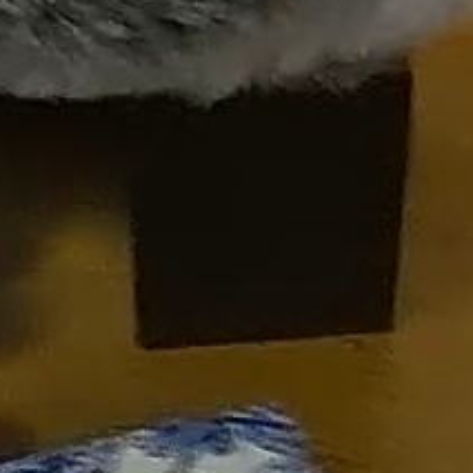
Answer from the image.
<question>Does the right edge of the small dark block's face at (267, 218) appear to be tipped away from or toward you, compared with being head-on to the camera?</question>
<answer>away</answer>
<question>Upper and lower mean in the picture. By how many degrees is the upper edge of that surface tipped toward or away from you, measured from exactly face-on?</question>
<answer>toward by 42 degrees</answer>
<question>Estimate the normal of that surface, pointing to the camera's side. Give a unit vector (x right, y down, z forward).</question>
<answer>[0.11, 0.67, -0.74]</answer>
